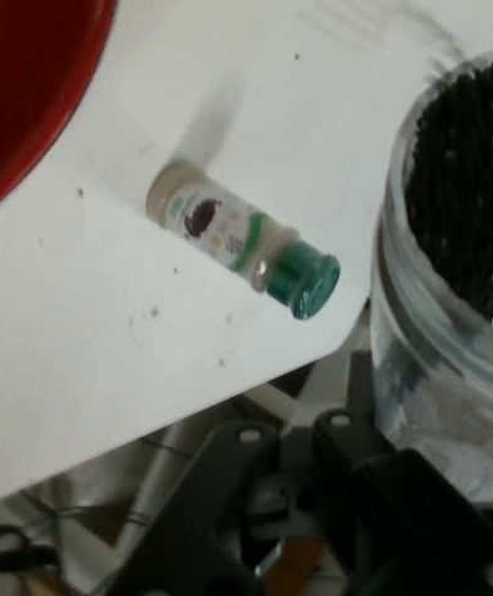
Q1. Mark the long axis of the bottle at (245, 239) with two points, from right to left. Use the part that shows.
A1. (329, 297) and (155, 179)

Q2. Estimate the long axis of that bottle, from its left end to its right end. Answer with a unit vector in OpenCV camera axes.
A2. x=0.76, y=0.54, z=-0.37

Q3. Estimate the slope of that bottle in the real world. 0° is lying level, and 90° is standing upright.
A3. 87 degrees

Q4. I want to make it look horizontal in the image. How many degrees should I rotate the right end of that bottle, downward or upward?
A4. turn it up by 34 degrees

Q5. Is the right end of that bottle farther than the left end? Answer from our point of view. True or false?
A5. false

